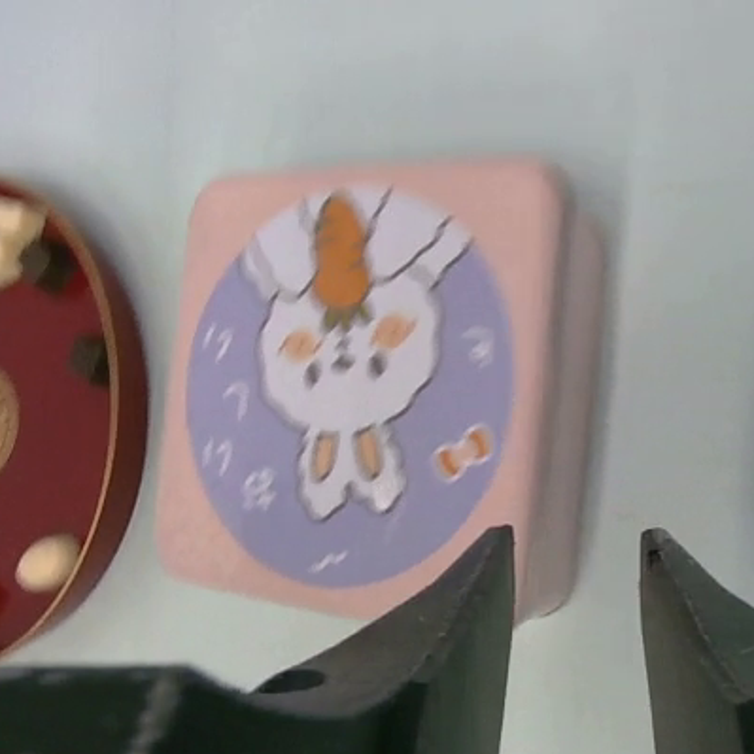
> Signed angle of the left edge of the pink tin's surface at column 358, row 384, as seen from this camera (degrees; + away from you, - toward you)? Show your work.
Normal (right, down, forward): x=-0.59, y=-0.12, z=-0.80
Result: 38
